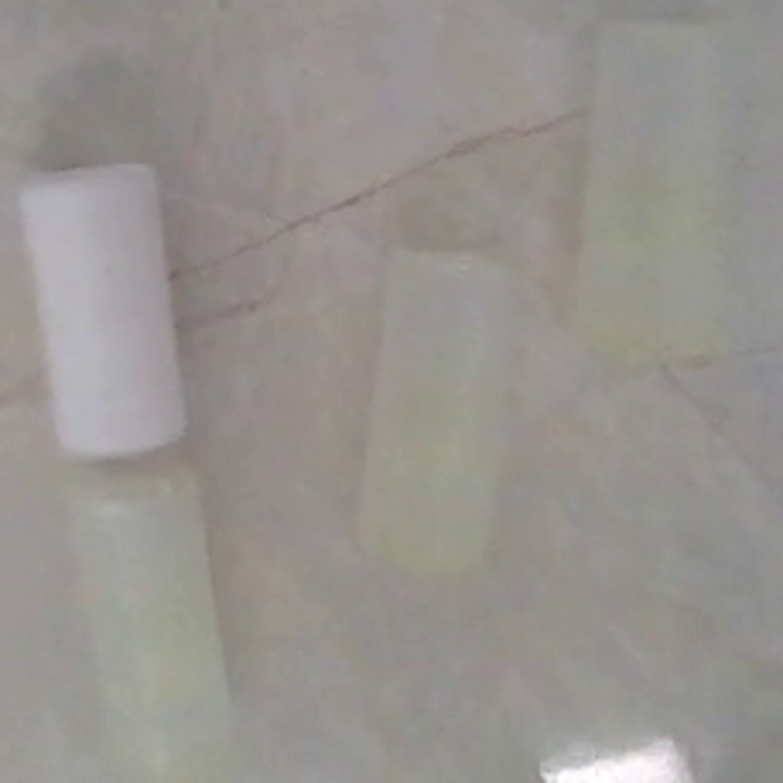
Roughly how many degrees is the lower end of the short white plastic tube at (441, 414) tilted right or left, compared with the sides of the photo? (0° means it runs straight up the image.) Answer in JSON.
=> {"direction": "left", "degrees": 7}
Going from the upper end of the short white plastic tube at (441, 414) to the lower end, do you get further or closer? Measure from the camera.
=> further
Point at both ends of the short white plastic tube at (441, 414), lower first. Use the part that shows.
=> (421, 573) and (462, 256)
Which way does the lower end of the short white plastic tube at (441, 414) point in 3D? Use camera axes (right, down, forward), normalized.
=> [-0.11, 0.96, 0.26]
